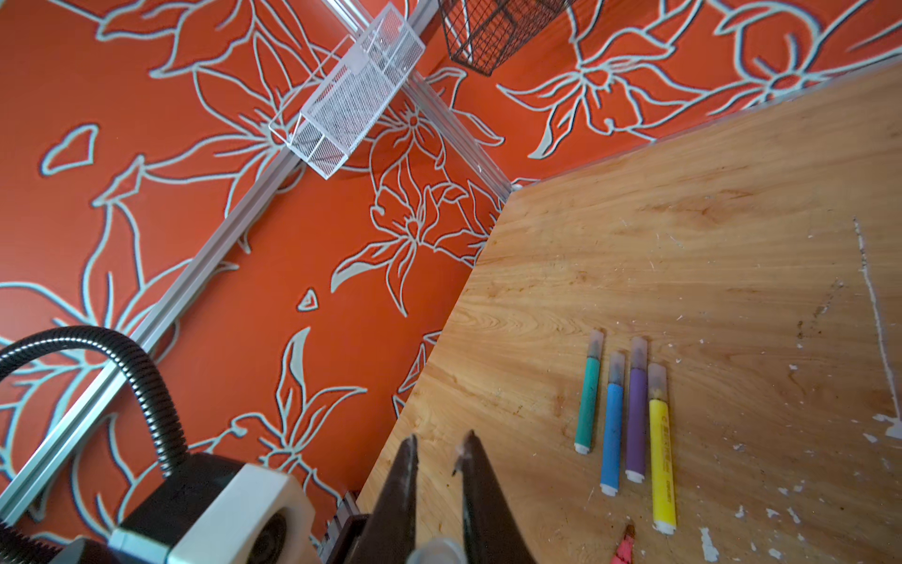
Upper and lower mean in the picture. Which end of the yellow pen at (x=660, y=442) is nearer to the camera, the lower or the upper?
Lower.
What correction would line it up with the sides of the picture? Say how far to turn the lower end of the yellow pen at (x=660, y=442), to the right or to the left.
Turn it left by 4 degrees.
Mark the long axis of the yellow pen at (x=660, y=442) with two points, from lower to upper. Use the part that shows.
(x=666, y=534) and (x=656, y=363)
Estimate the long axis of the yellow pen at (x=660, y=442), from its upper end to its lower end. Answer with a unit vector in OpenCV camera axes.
(-0.29, 0.79, -0.53)
